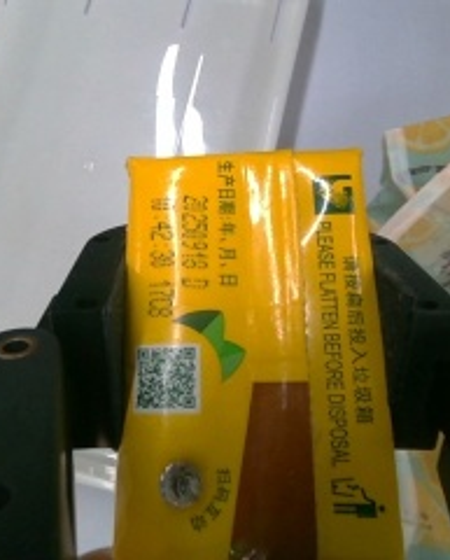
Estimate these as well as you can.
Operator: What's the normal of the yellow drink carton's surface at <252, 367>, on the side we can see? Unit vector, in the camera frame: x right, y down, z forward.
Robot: x=0.01, y=-0.28, z=-0.96
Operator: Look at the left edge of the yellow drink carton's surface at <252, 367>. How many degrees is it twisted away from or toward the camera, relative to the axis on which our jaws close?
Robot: 2° away
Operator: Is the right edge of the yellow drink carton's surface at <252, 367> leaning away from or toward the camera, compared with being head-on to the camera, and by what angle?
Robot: 4° away
